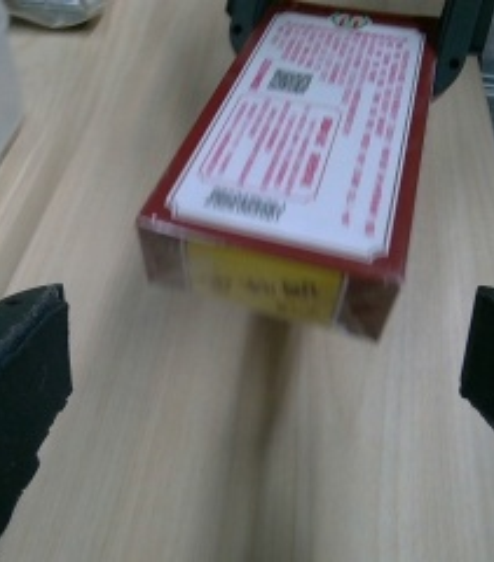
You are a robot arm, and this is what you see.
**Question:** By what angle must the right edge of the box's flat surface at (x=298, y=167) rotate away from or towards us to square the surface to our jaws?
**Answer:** turn it away from us by 1 degree

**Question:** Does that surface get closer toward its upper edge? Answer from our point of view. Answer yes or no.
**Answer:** no

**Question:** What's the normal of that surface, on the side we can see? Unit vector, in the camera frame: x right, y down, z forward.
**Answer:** (0.02, -0.59, -0.81)

